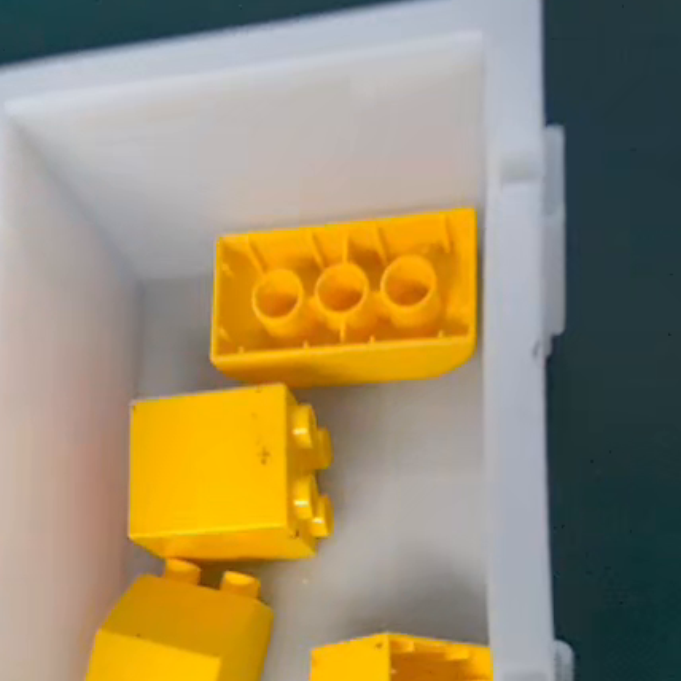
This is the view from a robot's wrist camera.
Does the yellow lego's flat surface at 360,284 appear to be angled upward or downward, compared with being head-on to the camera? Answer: Up
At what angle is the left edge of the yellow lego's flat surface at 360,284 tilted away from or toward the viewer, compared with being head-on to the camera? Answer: 13 degrees away
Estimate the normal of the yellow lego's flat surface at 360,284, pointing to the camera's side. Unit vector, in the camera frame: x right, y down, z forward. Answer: x=-0.23, y=-0.32, z=-0.92
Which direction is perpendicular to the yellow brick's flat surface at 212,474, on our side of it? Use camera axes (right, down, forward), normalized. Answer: x=-0.22, y=-0.33, z=-0.92
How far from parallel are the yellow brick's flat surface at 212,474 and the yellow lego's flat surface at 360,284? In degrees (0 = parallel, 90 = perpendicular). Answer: 1 degree
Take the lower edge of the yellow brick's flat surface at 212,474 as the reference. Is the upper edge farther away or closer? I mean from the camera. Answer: Farther away
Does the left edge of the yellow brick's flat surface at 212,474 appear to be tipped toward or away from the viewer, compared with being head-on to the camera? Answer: Away
